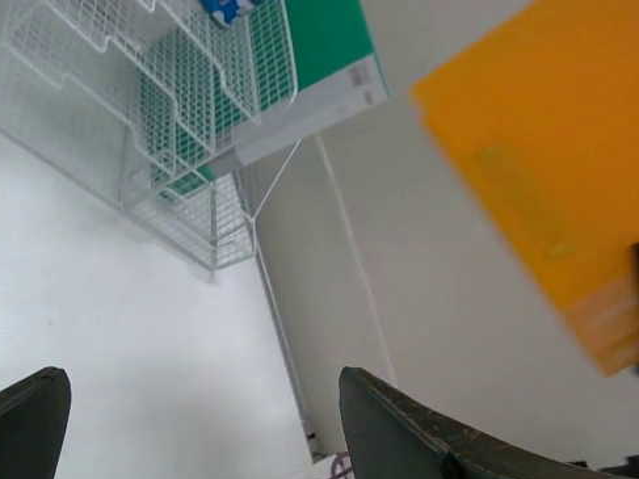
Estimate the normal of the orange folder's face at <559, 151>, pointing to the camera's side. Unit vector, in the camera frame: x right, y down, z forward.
[-0.13, -0.14, -0.98]
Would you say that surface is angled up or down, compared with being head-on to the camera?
up
